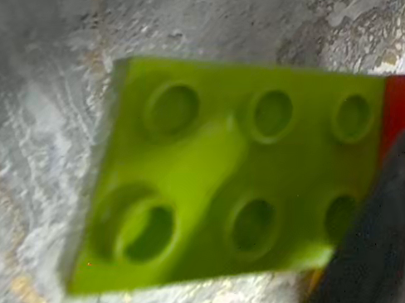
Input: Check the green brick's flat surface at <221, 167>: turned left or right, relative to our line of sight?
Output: Right
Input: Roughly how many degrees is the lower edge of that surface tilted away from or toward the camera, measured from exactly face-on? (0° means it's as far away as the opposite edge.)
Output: Away from the camera by 8°
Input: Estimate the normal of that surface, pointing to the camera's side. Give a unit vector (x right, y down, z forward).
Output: x=0.15, y=0.12, z=-0.98
